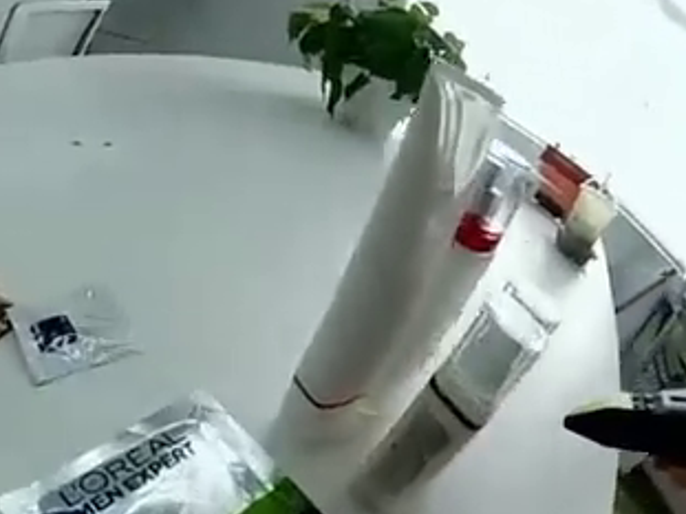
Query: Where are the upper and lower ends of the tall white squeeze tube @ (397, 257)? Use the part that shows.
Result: (474, 79) and (299, 431)
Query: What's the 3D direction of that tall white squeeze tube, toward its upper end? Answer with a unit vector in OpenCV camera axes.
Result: [0.38, -0.82, -0.42]
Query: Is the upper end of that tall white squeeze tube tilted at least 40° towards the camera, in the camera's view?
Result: no
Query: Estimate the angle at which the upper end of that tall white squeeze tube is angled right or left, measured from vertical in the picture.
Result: right by 26°
